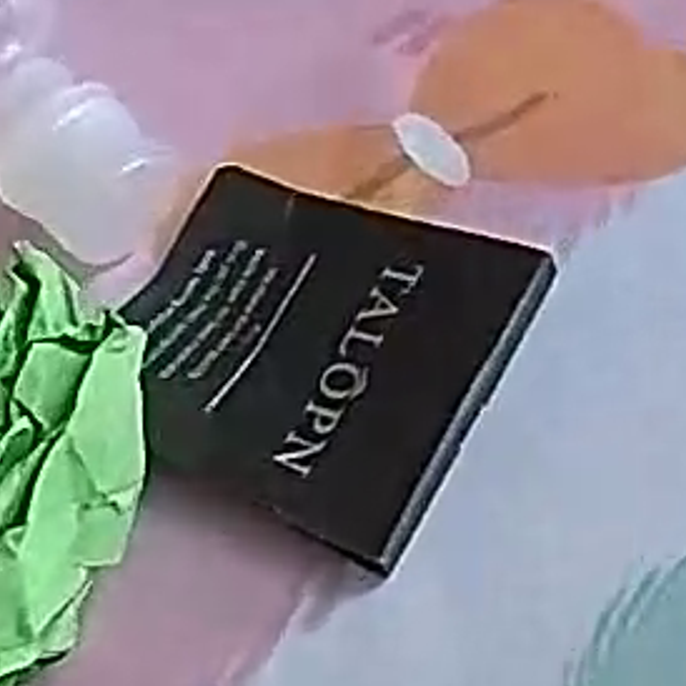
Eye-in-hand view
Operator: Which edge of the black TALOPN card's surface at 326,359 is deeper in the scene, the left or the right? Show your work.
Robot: Normal (right, down, forward): (-0.36, -0.54, -0.76)
Result: The left edge
